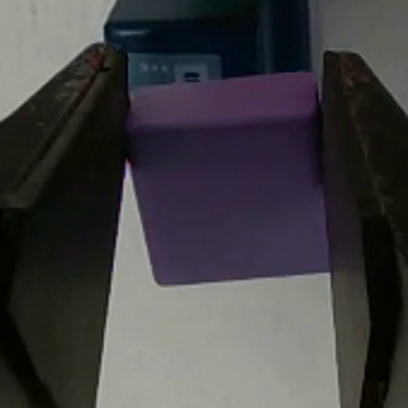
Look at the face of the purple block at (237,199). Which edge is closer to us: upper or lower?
Upper

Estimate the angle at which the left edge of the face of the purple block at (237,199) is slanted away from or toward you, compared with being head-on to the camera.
0°

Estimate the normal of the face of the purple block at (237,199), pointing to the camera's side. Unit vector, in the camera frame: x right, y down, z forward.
(-0.02, 0.60, -0.80)

